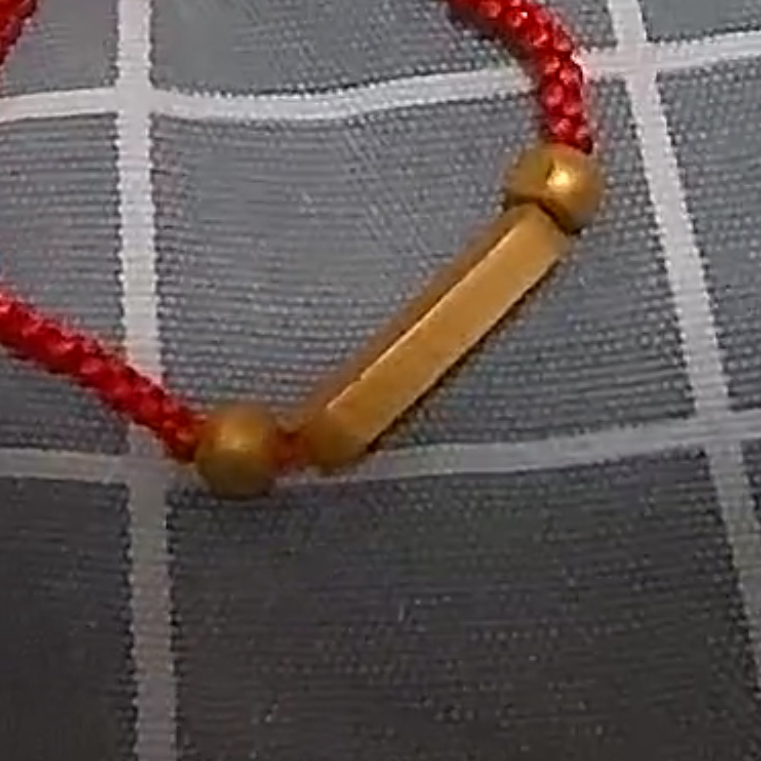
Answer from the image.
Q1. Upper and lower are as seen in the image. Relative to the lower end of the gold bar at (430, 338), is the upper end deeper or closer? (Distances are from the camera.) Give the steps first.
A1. Ends: upper (550, 214); lower (307, 459)
Axis, lower to upper (right, down, forward): [0.69, -0.71, 0.11]
Result: Deeper

